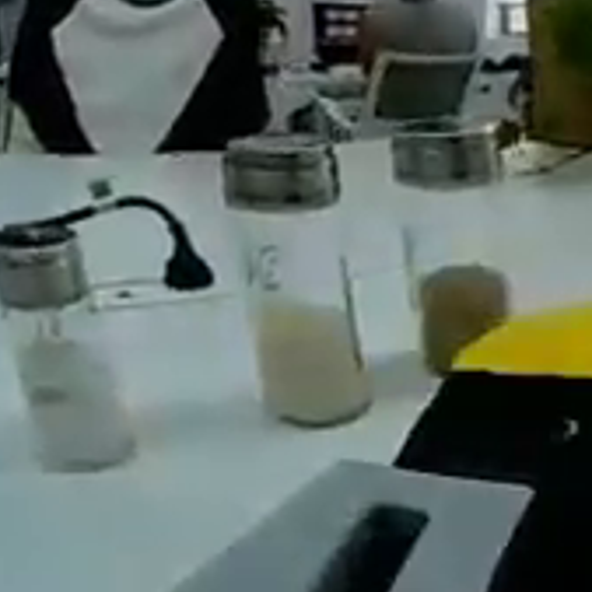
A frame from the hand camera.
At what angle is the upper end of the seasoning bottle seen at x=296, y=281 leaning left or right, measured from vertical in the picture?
left by 10°

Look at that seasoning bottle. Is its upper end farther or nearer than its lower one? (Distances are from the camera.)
nearer

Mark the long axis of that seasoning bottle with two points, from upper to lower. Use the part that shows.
x=278, y=134 and x=328, y=425

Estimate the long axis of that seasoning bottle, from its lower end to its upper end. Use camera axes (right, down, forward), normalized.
x=-0.12, y=-0.94, z=-0.33

